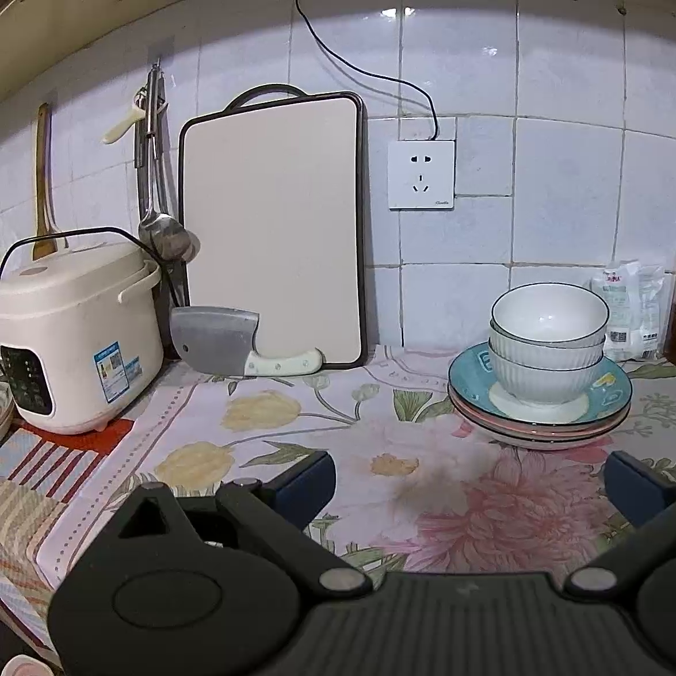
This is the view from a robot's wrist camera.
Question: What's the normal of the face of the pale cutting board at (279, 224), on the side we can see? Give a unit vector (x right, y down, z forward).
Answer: x=-0.24, y=0.26, z=-0.93

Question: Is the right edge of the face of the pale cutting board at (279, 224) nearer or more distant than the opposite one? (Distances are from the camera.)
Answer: nearer

